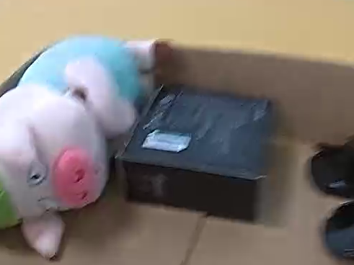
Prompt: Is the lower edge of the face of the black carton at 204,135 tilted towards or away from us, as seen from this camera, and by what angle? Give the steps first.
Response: Normal (right, down, forward): (-0.04, -0.80, -0.60)
Result: towards by 53 deg

